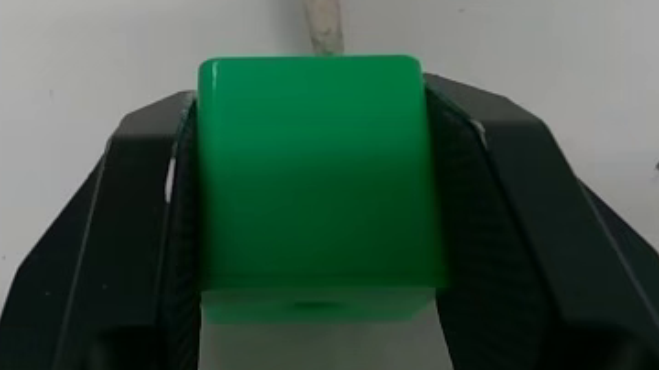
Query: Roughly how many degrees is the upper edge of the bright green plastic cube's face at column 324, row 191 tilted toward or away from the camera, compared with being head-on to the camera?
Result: Away by 13 degrees
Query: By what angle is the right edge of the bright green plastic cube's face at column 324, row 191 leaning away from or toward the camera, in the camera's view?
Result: Away by 6 degrees
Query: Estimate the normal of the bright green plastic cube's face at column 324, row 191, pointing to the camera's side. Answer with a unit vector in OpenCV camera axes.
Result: x=0.10, y=-0.23, z=-0.97
